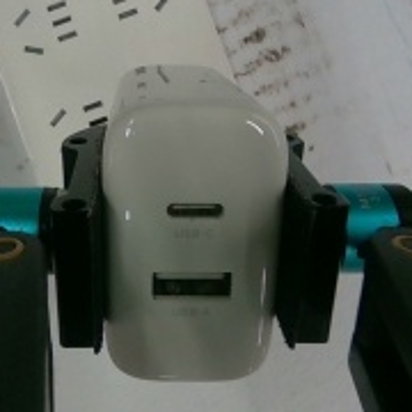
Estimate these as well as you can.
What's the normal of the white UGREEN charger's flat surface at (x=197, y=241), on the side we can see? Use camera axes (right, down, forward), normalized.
[0.16, 0.33, -0.93]
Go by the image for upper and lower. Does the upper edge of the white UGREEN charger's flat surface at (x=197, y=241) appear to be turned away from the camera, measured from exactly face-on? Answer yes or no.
No.
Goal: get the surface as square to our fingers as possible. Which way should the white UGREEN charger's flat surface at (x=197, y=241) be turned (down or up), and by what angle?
Turn it down by 5°.
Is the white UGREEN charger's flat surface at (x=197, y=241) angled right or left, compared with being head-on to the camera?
Right.
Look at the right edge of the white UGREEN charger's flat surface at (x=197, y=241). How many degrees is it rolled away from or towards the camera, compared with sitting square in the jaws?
0°.
